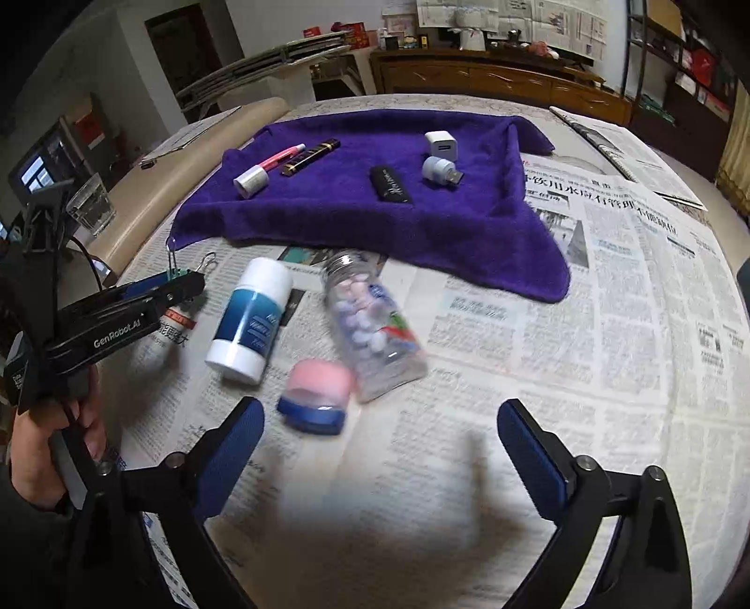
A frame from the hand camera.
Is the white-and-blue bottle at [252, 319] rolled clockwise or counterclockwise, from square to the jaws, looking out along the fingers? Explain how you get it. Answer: Ends: upper [277, 259]; lower [230, 380]
Axis, lower to upper (right, down, forward): x=0.17, y=-0.85, z=0.51
Fingers: x=0.02, y=-0.20, z=0.98
Result: CW
